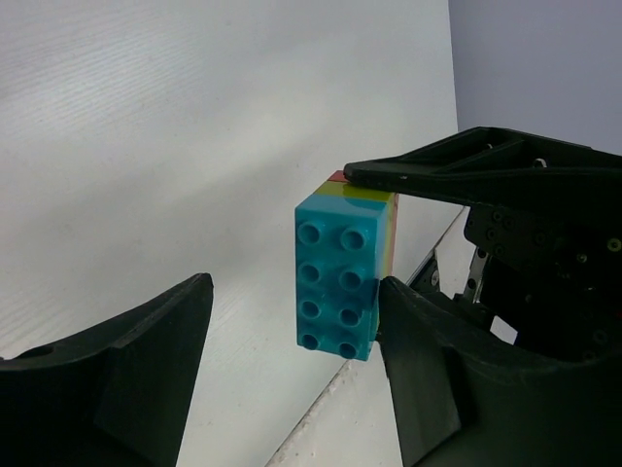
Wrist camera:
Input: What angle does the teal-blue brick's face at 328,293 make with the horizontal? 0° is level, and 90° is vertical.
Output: 66°.
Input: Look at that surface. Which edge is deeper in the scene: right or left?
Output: The left edge.
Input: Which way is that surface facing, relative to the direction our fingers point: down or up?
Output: Up.
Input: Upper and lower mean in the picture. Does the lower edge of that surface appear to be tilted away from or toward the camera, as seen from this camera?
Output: Away from the camera.
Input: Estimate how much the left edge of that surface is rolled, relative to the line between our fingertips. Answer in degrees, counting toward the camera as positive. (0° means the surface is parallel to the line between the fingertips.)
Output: -18
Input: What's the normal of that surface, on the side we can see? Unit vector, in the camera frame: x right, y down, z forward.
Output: x=-0.31, y=0.35, z=-0.88
